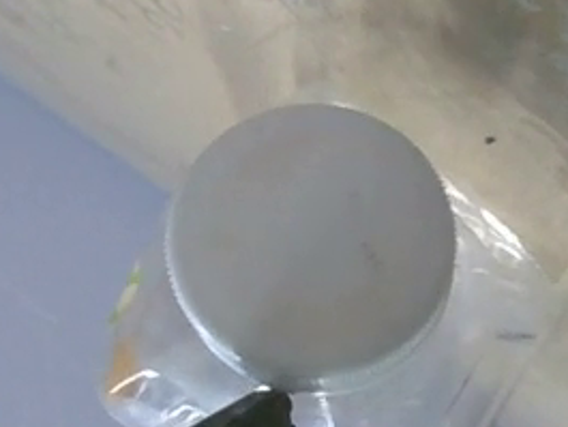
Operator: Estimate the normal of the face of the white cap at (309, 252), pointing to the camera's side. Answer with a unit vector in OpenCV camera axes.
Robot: x=-0.12, y=-0.19, z=-0.97
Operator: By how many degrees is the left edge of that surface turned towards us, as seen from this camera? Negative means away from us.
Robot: -6
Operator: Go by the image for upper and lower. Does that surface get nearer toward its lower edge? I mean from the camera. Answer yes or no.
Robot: Yes.
